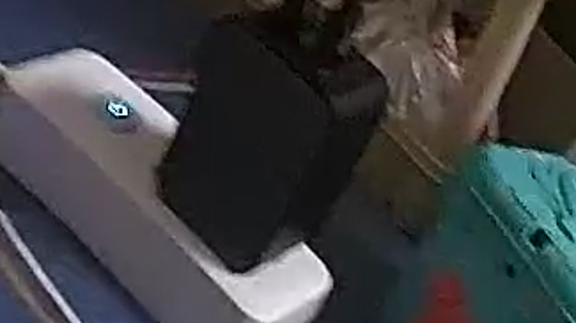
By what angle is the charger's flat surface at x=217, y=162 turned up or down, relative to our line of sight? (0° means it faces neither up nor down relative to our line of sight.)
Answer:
19° down
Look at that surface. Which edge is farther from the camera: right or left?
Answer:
left
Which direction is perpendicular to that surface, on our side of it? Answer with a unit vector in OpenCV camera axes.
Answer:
(-0.48, 0.27, -0.84)
